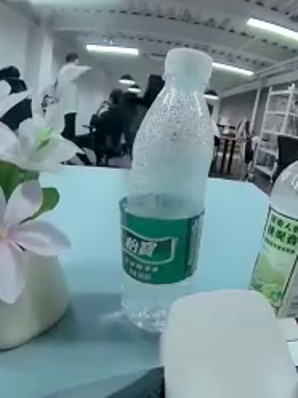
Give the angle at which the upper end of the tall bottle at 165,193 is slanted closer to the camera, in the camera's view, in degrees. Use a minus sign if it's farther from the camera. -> 9
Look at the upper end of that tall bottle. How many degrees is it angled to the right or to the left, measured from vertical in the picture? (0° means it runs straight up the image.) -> To the right by 9°
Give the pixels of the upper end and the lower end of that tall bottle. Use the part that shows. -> 195,49 and 149,331
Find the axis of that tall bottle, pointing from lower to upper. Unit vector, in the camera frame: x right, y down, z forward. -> x=0.14, y=-0.98, z=-0.15
